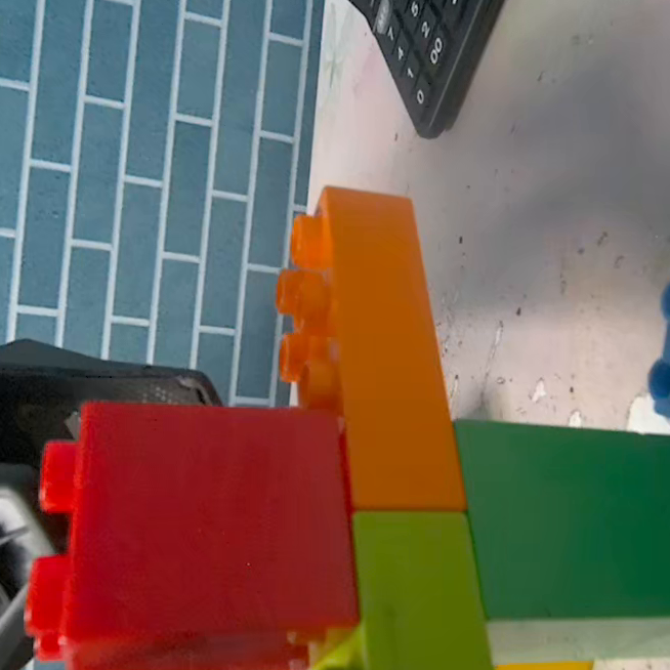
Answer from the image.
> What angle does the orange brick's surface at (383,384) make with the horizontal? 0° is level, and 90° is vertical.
87 degrees
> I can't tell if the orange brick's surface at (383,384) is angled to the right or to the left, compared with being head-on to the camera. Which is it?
to the right
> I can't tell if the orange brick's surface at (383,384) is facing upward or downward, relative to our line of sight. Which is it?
upward
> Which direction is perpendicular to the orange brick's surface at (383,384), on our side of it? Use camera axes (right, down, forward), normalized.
x=0.21, y=-0.59, z=-0.78
